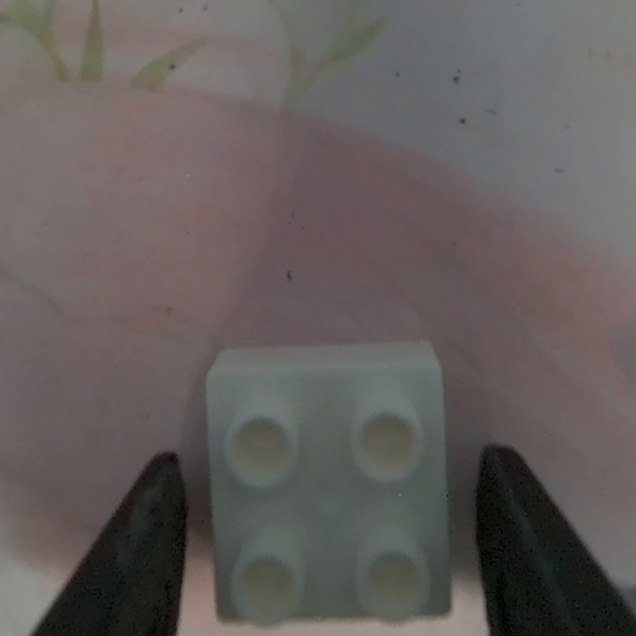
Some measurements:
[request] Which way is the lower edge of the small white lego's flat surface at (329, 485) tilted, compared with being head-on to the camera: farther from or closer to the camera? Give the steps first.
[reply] Normal (right, down, forward): (-0.02, 0.15, -0.99)
Result: farther
